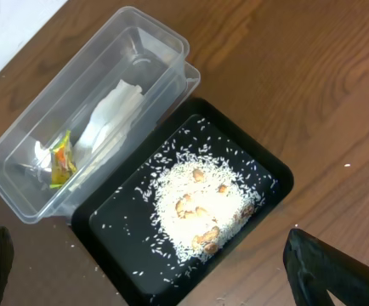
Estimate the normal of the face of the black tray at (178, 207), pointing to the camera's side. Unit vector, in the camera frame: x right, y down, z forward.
(-0.12, -0.26, -0.96)

